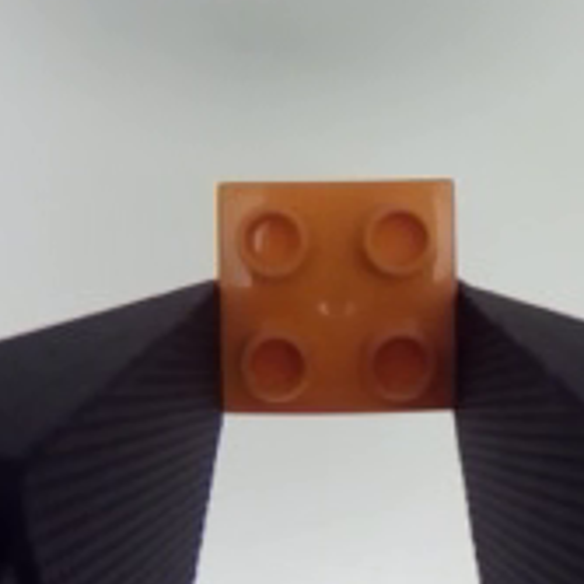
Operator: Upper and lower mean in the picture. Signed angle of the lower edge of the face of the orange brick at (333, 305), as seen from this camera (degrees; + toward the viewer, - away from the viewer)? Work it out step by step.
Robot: Normal (right, down, forward): [-0.07, 0.07, -0.99]
Result: -5
